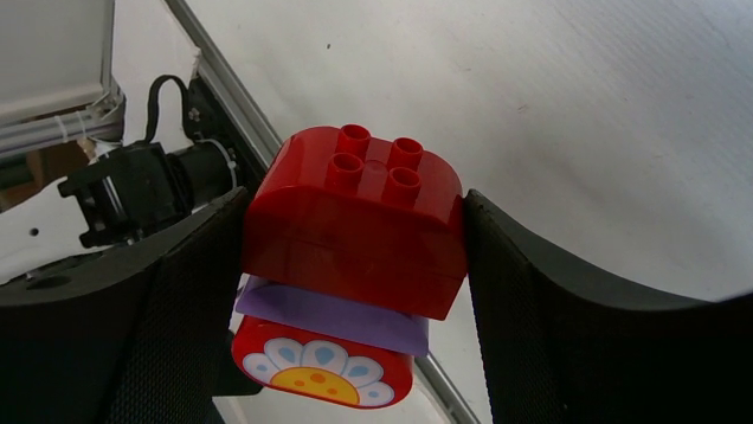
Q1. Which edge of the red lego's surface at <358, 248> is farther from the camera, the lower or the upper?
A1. lower

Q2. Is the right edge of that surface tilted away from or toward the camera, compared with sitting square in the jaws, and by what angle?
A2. 4° toward

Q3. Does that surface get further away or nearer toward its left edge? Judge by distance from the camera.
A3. further away

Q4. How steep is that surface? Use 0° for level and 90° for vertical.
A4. 39°

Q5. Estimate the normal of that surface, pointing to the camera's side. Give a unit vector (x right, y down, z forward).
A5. (-0.08, 0.61, -0.79)

